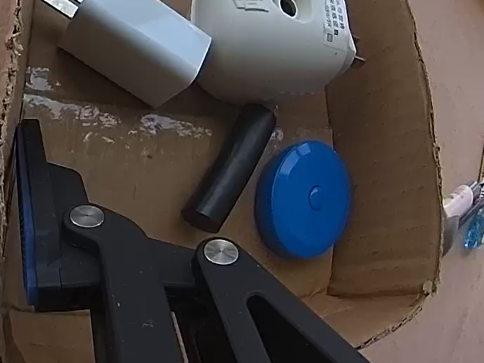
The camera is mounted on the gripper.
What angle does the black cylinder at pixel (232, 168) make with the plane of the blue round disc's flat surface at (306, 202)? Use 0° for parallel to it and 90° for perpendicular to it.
1 degree
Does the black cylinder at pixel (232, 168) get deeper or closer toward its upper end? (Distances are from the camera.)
deeper
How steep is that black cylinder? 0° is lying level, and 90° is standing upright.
2 degrees
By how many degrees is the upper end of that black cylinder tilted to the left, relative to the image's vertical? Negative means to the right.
-29
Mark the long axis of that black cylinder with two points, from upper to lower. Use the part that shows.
(264, 105) and (196, 228)
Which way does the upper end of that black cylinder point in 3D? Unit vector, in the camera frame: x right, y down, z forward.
x=0.43, y=-0.81, z=0.40
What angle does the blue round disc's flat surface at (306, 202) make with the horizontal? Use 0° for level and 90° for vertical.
3 degrees
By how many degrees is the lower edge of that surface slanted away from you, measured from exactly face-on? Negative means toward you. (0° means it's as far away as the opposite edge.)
-5
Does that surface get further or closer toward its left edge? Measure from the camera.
closer
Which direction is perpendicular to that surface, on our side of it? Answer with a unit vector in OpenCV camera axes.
x=0.55, y=-0.09, z=-0.83
